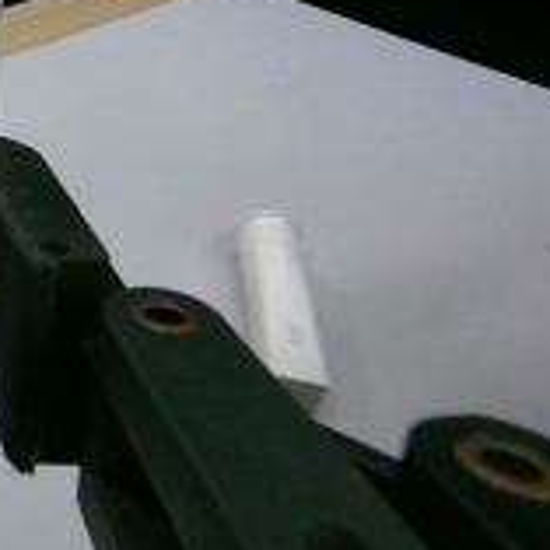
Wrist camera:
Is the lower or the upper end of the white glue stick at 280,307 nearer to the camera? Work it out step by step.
Ends: lower 306,408; upper 256,213
Axis, upper to lower (right, down, forward): x=0.13, y=0.67, z=-0.73
Result: Lower.
